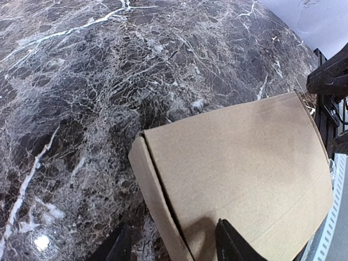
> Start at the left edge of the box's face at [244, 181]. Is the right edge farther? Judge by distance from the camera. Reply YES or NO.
YES
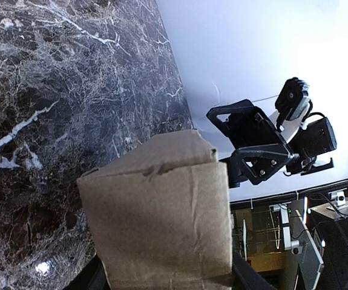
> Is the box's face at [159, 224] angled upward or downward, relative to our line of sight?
downward
